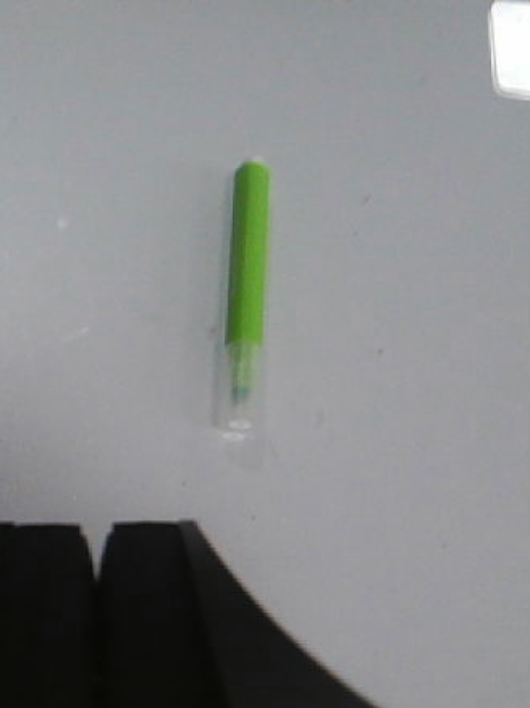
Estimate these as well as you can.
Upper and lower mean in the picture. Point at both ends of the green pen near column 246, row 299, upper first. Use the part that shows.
column 253, row 160 and column 238, row 432
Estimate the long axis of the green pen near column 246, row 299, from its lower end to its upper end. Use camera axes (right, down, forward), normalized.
(0.04, -0.93, 0.36)
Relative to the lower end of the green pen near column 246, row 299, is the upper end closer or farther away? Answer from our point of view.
farther away
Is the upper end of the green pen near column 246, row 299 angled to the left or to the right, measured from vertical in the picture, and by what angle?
3° to the right
